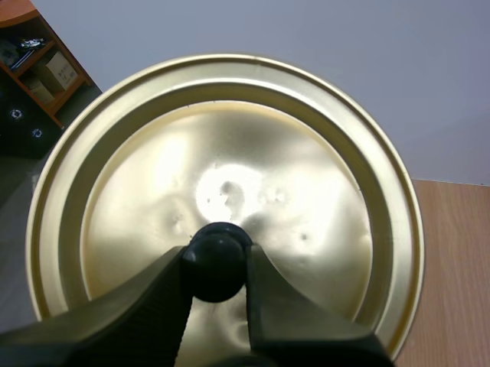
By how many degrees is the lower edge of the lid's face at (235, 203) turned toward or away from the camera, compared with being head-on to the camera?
3° toward
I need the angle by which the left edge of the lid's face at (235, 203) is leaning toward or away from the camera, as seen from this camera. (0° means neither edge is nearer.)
4° away
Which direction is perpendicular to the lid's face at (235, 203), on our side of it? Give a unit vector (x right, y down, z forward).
x=-0.03, y=-0.12, z=-0.99
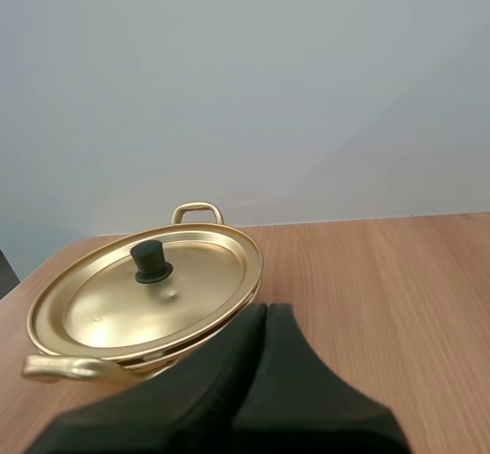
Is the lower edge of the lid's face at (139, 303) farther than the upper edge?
no
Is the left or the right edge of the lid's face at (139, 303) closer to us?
right
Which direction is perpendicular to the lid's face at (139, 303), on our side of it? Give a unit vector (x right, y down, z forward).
x=-0.17, y=-0.88, z=-0.44
